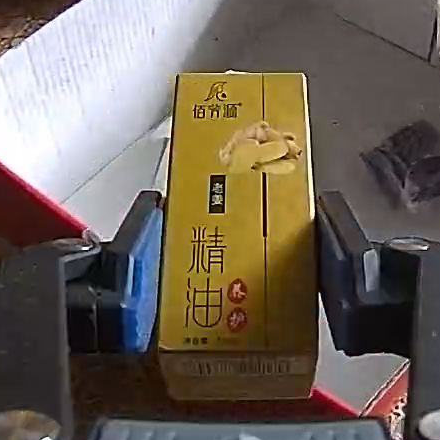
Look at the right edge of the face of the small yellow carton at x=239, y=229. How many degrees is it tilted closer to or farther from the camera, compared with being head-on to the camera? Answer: 0°
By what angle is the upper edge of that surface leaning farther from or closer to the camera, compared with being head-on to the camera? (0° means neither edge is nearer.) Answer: farther by 30°
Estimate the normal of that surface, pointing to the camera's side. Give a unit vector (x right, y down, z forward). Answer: x=-0.02, y=-0.52, z=-0.86
